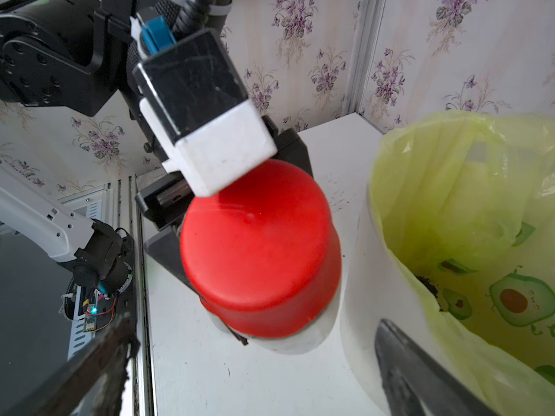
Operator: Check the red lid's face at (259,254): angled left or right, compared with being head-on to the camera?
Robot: left
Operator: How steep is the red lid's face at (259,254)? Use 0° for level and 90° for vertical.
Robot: 13 deg
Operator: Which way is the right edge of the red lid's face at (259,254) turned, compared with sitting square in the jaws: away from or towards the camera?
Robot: towards
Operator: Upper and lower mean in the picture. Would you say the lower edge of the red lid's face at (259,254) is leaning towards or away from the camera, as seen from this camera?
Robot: towards
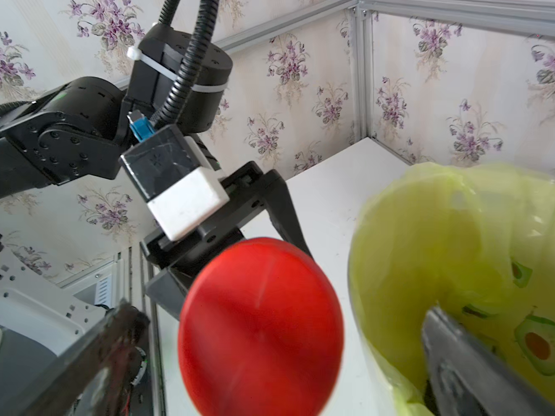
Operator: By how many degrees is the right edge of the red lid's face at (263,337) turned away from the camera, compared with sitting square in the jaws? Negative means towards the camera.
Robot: 4
